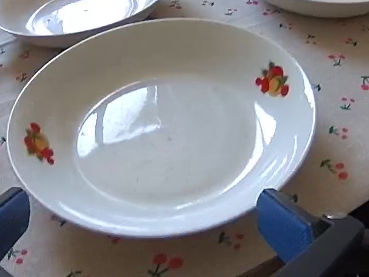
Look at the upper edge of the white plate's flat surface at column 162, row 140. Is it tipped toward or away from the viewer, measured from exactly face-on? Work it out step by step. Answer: Normal (right, down, forward): (-0.05, -0.69, -0.72)
Result: Away.
